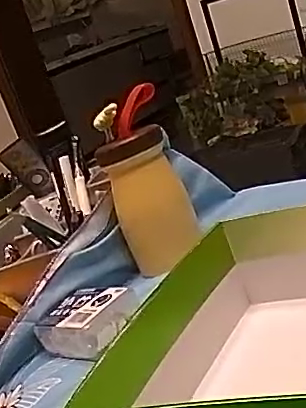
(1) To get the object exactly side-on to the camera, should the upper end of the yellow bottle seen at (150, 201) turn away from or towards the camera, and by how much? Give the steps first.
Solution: Ends: upper (127, 134); lower (175, 269)
Axis, lower to upper (right, down, forward): [-0.36, -0.92, -0.17]
Result: turn it away from the camera by 10 degrees
